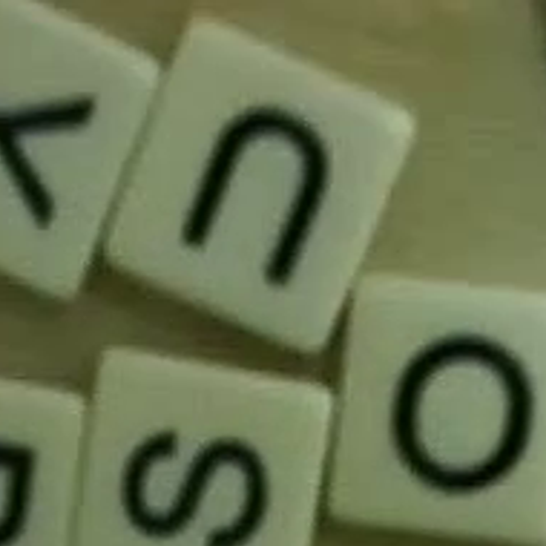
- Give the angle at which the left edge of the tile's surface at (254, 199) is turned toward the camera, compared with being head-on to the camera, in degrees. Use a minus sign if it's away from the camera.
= -3
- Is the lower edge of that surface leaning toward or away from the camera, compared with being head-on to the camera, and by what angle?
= Toward the camera by 4 deg
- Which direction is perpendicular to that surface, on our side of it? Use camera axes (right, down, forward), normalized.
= [-0.05, -0.03, -1.00]
